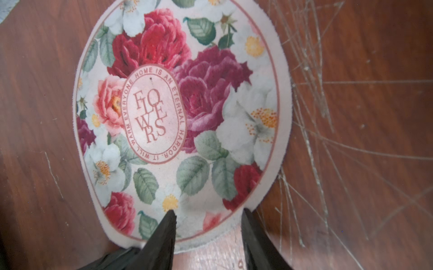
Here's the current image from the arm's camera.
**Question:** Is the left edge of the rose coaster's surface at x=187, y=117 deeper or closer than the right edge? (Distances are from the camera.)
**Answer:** deeper

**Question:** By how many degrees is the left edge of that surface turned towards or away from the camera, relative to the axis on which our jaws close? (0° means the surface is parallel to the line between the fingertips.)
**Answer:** away by 18 deg

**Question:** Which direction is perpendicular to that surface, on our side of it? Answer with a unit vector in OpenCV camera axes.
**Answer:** (-0.28, 0.07, -0.96)

